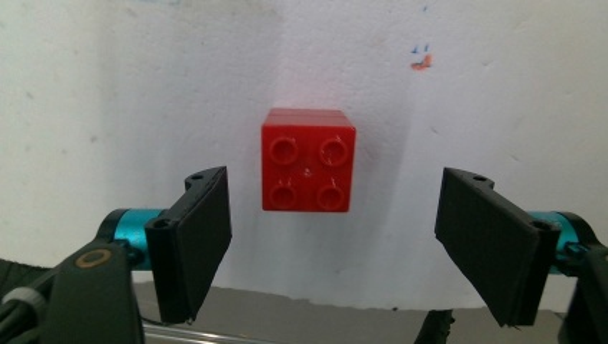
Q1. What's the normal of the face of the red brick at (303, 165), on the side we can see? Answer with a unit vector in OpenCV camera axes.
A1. (0.05, 0.26, -0.96)

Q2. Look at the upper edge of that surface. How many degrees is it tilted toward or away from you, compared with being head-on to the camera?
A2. toward by 14 degrees

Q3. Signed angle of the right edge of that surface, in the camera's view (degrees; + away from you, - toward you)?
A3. 3

